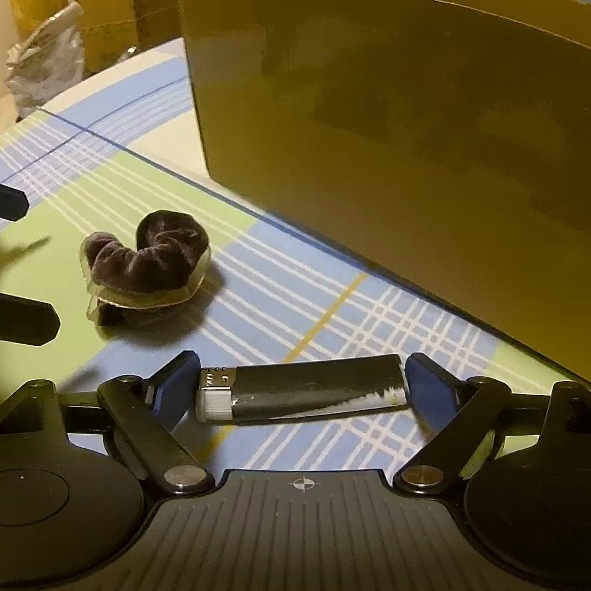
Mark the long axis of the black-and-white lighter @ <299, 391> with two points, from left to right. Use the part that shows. <194, 398> and <404, 378>
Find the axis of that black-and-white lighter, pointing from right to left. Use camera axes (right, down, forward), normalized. (-0.99, 0.08, -0.06)
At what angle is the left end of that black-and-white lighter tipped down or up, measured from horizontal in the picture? Down by 6°
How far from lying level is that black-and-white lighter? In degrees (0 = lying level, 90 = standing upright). 1°
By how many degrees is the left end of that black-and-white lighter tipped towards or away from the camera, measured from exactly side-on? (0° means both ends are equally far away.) Towards by 3°
